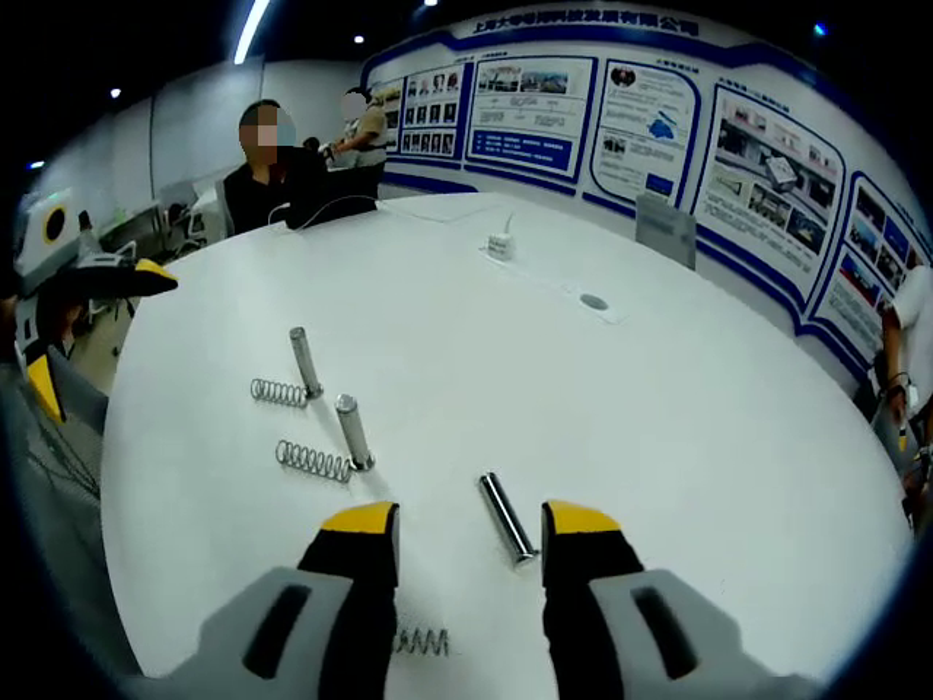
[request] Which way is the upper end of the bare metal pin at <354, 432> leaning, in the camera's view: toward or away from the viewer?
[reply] Toward the viewer.
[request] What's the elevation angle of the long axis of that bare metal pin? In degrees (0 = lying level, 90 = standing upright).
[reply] 89 degrees.
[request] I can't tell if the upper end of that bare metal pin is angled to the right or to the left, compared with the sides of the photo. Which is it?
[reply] To the left.
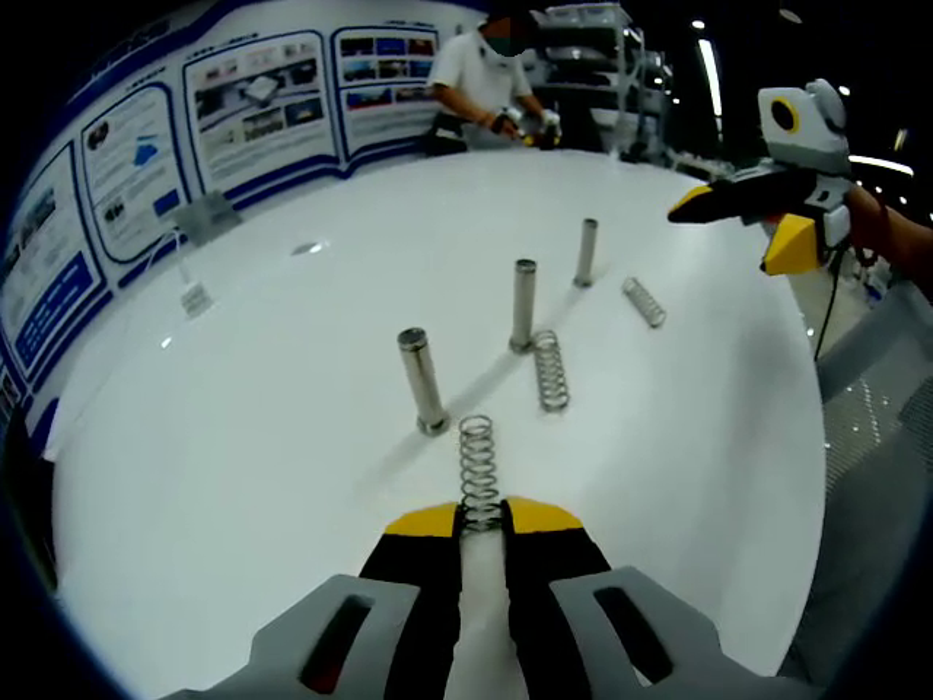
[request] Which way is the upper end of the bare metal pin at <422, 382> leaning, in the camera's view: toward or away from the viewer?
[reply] Toward the viewer.
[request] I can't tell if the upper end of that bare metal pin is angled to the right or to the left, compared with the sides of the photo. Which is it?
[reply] To the left.
